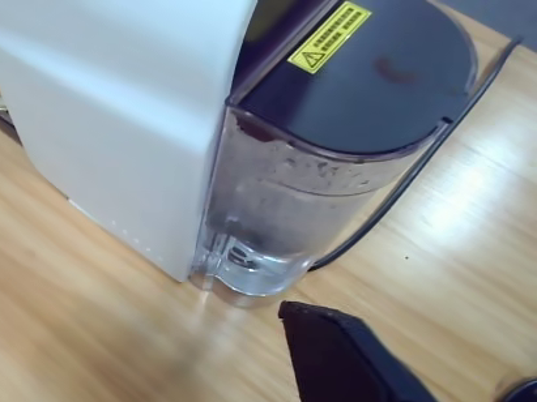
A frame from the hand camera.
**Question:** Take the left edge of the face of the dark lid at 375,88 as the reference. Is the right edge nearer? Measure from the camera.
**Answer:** No.

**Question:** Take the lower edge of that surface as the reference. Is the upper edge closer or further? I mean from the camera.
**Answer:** Further.

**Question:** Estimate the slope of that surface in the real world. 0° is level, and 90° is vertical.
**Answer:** 1 degree.

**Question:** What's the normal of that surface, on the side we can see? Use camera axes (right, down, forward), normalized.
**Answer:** [0.23, -0.56, -0.80]

